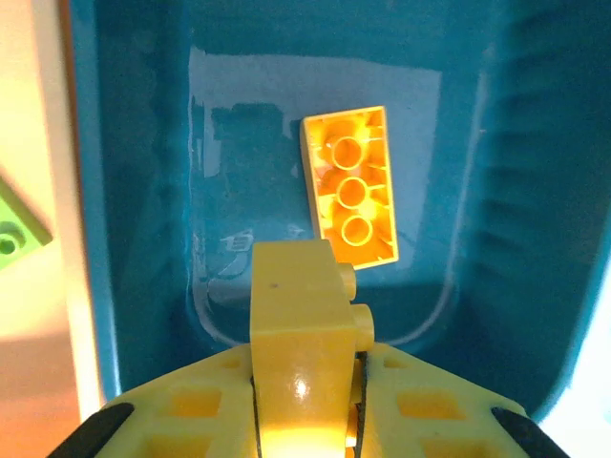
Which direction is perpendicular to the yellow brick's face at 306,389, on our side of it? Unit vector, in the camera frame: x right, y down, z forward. x=0.11, y=0.44, z=-0.89
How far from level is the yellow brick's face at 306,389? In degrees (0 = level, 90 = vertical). 12 degrees.
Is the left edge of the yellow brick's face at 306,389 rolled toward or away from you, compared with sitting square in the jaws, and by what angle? Toward me by 8 degrees.
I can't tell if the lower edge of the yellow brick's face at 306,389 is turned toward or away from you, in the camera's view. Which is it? Away from me.
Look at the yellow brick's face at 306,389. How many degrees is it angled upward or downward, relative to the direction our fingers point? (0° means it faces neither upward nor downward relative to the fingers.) Upward by 1 degree.
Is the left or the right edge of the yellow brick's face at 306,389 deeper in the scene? The right edge.
